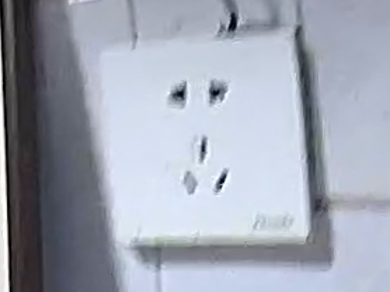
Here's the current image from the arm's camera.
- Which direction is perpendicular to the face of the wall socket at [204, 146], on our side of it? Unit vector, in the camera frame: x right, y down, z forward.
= x=-0.41, y=-0.10, z=-0.91
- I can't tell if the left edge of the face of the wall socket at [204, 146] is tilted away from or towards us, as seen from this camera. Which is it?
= Away
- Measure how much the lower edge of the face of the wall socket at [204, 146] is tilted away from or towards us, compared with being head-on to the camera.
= 6 degrees towards
